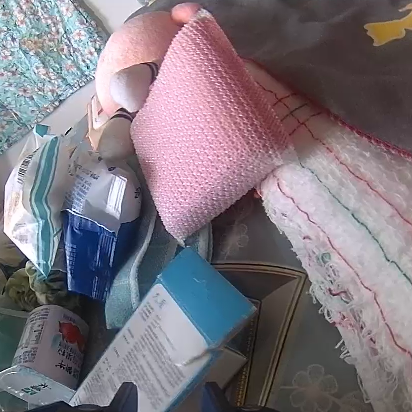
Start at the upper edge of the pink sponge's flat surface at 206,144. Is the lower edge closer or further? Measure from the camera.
Further
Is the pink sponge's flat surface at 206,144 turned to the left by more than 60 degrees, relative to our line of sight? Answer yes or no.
No
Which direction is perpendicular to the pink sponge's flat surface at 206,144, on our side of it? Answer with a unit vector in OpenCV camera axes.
x=-0.62, y=0.27, z=-0.73
